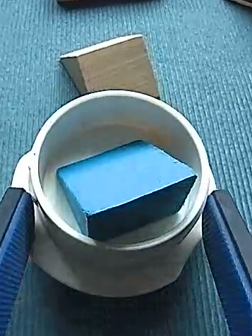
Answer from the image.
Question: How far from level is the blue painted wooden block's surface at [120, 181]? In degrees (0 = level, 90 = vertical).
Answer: 24°.

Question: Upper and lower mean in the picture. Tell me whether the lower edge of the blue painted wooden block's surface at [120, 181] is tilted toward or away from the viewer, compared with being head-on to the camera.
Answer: Toward the viewer.

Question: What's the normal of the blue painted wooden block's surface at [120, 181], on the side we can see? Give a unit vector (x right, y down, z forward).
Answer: x=-0.11, y=-0.78, z=-0.62

